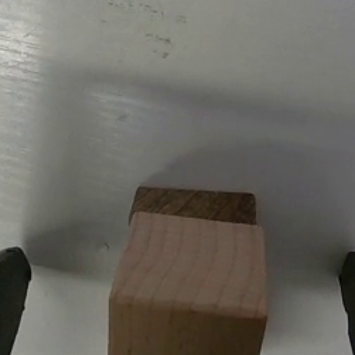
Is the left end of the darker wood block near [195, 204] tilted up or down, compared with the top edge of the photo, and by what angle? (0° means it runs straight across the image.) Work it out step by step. Ends: left [132, 197]; right [257, 210]
Result: 6 degrees up
